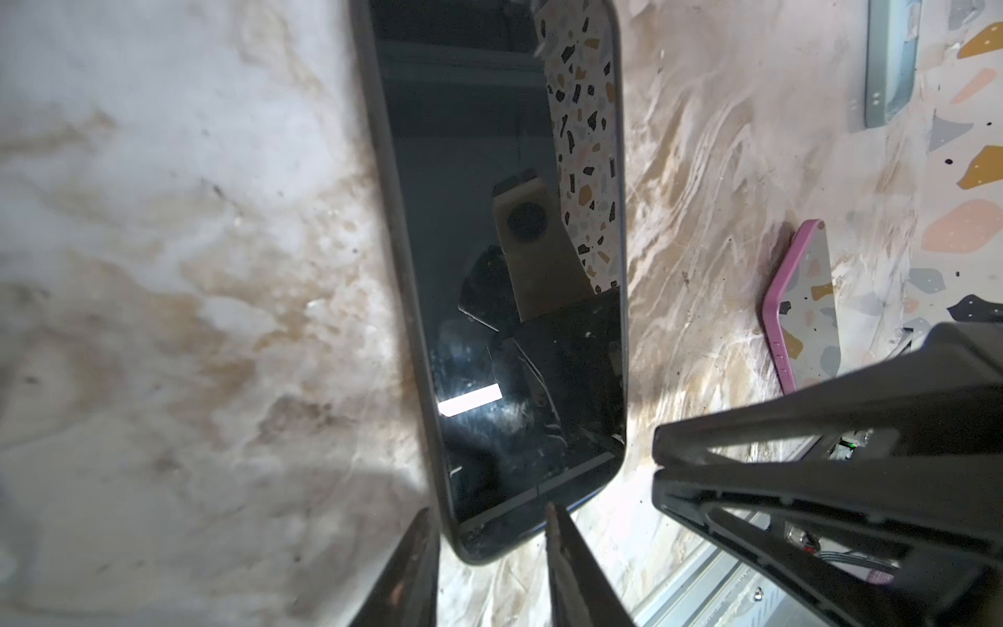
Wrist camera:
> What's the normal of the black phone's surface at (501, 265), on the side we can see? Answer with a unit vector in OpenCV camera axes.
[0.54, 0.09, -0.84]
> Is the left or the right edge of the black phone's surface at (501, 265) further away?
the right edge
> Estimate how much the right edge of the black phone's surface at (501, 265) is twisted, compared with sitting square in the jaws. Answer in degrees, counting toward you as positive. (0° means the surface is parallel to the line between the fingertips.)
-31
